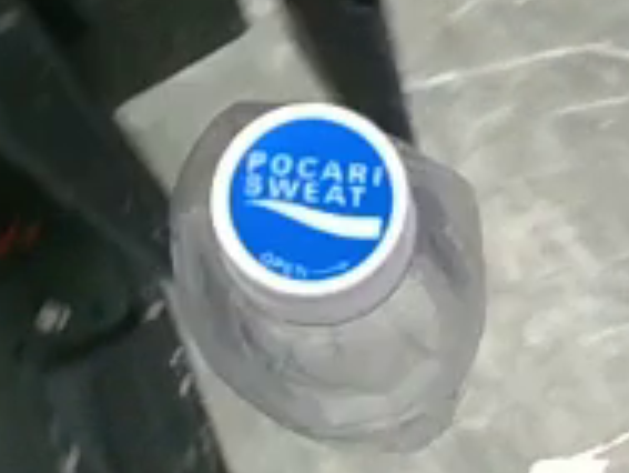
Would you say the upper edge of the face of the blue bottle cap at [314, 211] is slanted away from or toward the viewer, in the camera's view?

Away

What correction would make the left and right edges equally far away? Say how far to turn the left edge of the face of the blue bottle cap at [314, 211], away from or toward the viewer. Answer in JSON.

{"turn": "toward", "degrees": 4}

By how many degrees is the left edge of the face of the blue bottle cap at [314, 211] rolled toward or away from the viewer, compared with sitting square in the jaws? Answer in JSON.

{"direction": "away", "degrees": 1}

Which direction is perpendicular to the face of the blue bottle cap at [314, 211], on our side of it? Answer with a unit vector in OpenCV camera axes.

(-0.07, -0.17, -0.98)

